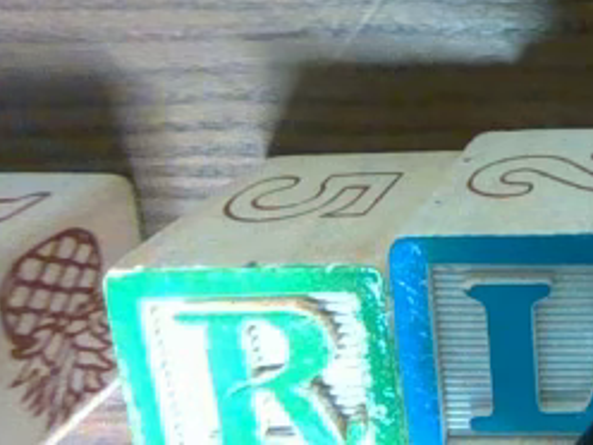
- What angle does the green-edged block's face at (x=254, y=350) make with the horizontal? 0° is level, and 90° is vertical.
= 2°
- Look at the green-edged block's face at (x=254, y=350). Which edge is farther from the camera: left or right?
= left
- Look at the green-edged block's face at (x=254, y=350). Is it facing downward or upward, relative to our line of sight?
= down
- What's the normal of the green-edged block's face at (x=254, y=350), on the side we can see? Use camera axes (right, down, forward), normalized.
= [-0.45, 0.39, -0.80]
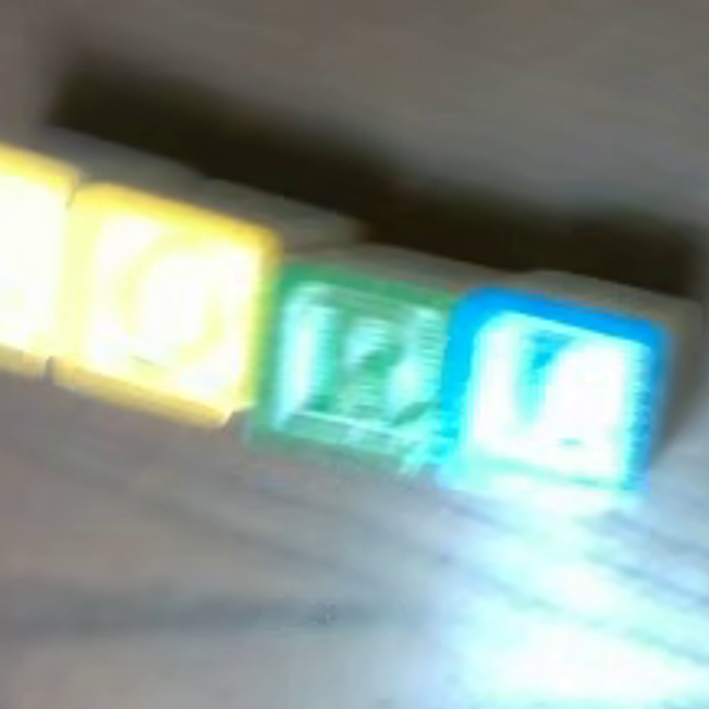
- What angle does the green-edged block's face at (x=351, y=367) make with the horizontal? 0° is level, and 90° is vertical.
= 2°
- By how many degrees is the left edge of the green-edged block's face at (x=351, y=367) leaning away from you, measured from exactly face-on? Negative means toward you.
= 27
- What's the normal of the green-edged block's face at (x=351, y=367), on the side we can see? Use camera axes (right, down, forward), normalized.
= [-0.45, 0.20, -0.87]
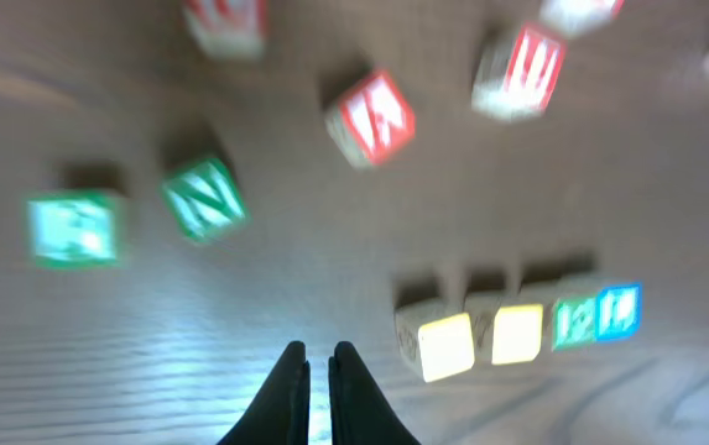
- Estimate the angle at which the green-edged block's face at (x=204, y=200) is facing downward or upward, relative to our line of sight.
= down by 2°
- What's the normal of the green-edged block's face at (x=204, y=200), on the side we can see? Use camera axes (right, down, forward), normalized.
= [0.33, 0.08, -0.94]
